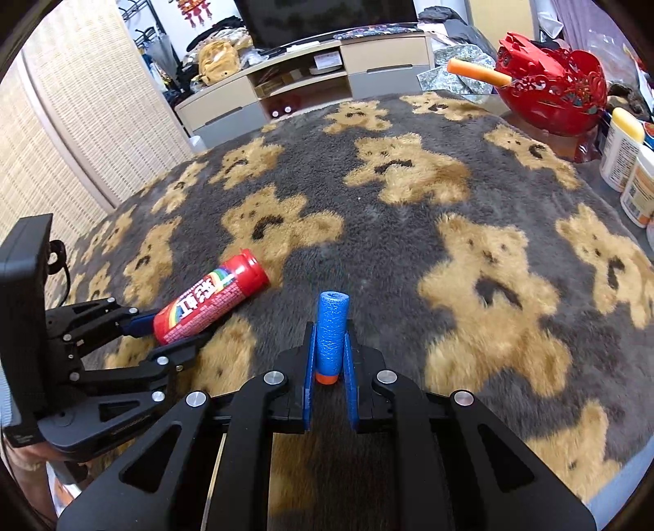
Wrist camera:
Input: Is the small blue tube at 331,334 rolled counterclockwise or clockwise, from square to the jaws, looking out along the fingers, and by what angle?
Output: clockwise by 4 deg
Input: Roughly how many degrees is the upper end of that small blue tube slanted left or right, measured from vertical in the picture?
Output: right by 5 deg
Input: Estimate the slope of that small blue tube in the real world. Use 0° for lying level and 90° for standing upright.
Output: 43 deg
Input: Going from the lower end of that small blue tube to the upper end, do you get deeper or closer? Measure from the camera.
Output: closer
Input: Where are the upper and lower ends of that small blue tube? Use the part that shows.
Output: 334,291 and 327,377
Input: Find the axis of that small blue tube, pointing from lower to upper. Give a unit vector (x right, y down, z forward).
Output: [0.07, -0.98, -0.18]
